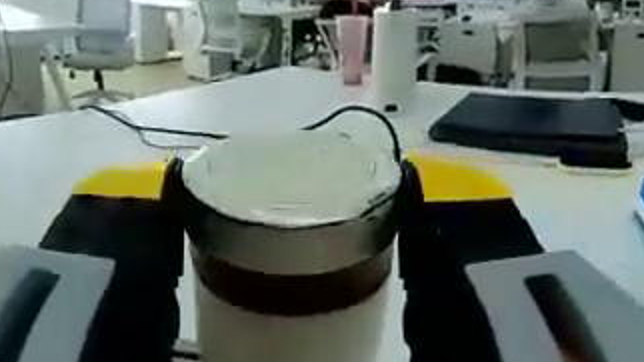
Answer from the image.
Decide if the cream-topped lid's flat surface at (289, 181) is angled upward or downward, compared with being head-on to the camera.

up

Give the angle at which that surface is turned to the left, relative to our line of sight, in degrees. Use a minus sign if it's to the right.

-2

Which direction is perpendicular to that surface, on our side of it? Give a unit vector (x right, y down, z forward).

(0.05, -0.77, -0.63)

